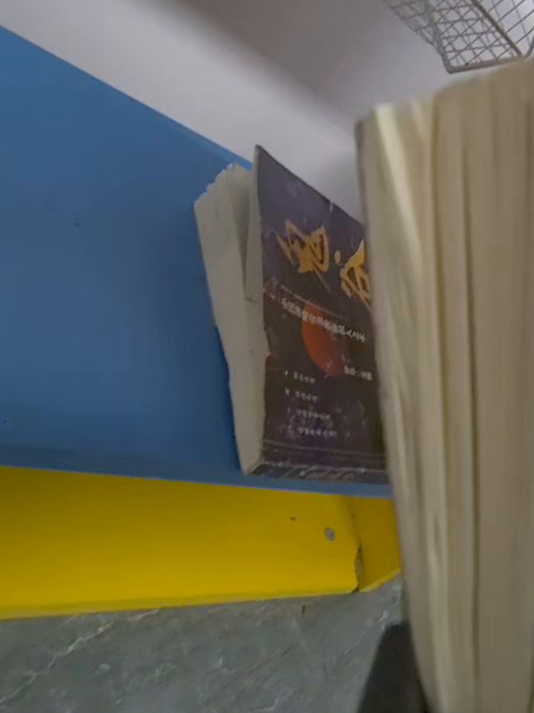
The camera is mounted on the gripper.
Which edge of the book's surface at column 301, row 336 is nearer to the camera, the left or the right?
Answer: The left edge.
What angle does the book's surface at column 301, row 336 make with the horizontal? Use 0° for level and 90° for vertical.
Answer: 14°.
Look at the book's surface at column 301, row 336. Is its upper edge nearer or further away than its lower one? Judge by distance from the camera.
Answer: Further away.
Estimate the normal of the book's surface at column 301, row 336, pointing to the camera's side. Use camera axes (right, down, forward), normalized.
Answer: x=0.63, y=-0.29, z=-0.72
